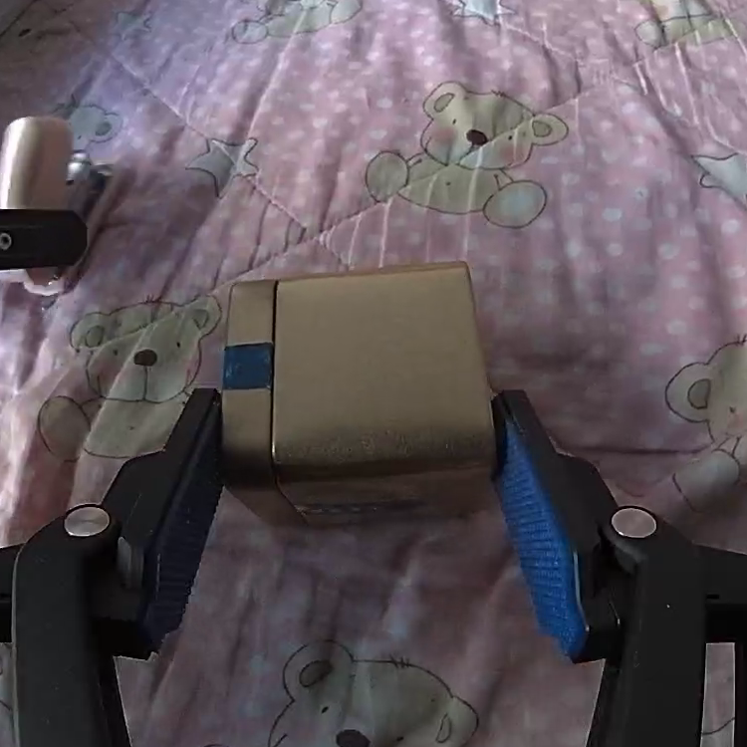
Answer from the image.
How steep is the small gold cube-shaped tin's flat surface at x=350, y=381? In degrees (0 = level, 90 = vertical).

6 degrees

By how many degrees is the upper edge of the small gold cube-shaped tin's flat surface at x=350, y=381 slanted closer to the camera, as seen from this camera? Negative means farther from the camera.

-24

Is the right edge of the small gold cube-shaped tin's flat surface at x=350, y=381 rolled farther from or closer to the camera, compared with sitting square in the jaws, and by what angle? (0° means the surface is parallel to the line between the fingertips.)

5 degrees closer

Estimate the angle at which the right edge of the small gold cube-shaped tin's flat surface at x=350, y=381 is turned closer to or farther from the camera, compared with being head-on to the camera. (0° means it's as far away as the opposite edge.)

6 degrees closer

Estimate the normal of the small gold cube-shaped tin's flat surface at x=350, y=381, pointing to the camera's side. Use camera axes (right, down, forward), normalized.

[-0.06, -0.41, -0.91]

